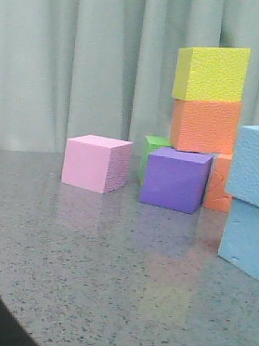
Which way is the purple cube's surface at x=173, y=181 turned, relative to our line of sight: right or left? left
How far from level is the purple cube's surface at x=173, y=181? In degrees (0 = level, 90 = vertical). 89 degrees
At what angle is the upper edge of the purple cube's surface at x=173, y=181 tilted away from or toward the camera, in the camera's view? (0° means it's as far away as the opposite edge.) 12 degrees toward the camera
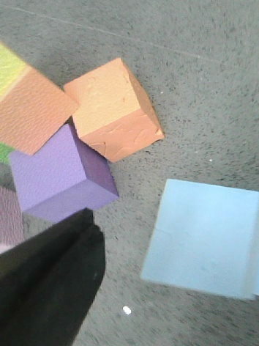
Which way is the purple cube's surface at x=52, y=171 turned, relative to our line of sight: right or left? left
